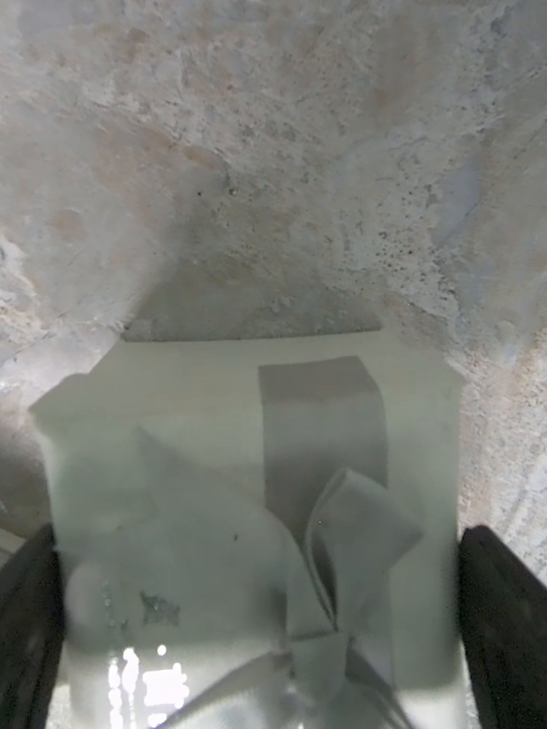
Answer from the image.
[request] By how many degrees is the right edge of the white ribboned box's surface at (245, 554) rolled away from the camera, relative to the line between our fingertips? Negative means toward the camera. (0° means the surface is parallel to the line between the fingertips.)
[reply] 1
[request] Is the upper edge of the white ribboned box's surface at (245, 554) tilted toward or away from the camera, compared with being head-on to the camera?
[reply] toward
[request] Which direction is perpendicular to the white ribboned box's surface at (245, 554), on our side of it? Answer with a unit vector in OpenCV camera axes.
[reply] [0.05, 0.21, -0.98]
